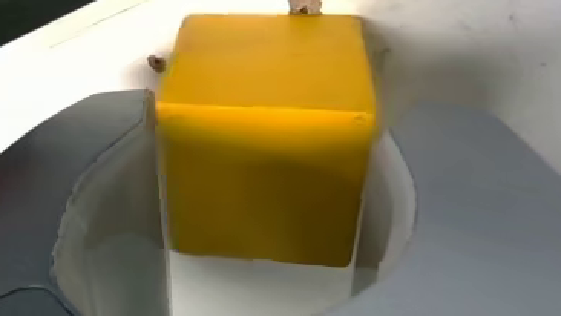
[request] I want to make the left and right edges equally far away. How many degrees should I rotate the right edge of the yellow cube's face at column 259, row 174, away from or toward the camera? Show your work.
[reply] Normal (right, down, forward): x=-0.05, y=0.52, z=-0.85
Result: Turn it away from the camera by 5°
